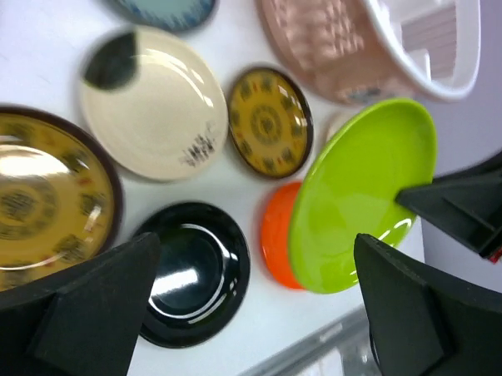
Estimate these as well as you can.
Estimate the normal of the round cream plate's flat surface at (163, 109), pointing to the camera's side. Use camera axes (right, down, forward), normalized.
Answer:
[0.62, -0.09, -0.78]
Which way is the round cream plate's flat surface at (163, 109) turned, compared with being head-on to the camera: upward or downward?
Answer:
up
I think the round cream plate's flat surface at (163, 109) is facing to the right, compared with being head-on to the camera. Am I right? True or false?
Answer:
true
